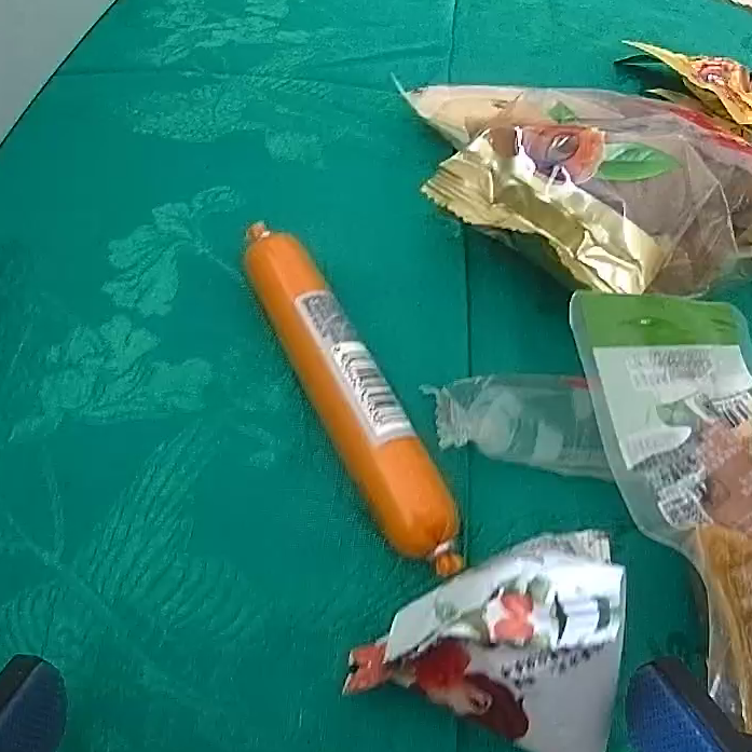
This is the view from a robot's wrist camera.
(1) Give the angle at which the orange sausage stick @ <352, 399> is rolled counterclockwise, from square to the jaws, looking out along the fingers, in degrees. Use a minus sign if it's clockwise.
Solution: 31
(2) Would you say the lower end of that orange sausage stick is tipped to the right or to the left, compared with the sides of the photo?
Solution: to the right
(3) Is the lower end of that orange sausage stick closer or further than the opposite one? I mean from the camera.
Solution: closer
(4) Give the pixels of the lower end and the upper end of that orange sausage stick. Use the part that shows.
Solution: <447, 576> and <254, 224>
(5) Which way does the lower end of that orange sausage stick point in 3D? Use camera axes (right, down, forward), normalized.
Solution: x=0.45, y=0.78, z=-0.44
